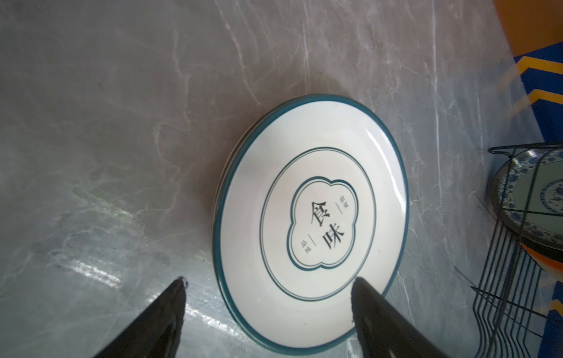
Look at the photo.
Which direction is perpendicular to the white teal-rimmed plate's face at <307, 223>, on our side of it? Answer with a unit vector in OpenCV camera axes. x=0.47, y=0.09, z=-0.88
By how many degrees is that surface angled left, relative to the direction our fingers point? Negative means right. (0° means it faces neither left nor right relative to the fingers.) -26
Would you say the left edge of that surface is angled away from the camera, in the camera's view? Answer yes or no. No
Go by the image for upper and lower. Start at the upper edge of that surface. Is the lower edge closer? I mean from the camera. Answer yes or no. No
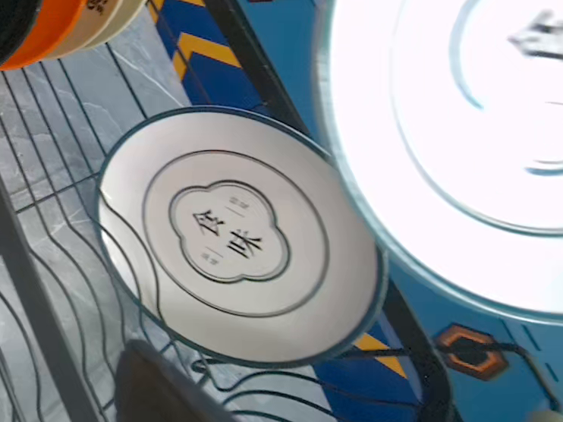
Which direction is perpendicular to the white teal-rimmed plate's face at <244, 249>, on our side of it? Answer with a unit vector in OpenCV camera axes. x=-0.15, y=0.29, z=-0.94
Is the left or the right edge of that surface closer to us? The right edge
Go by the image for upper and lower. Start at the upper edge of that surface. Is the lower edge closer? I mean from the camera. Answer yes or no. No
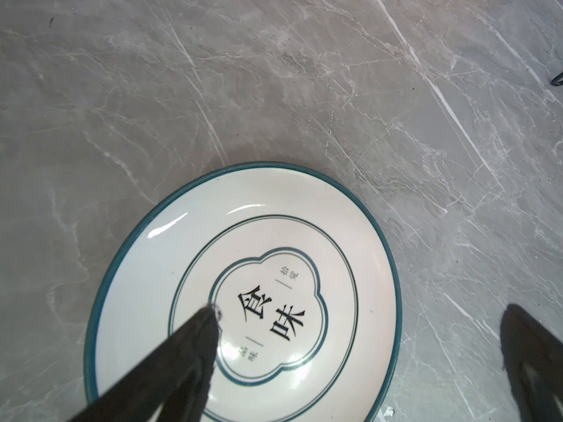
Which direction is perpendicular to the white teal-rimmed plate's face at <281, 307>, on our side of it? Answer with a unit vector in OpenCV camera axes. x=-0.03, y=-0.11, z=-0.99
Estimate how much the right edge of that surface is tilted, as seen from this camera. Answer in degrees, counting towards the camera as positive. 1
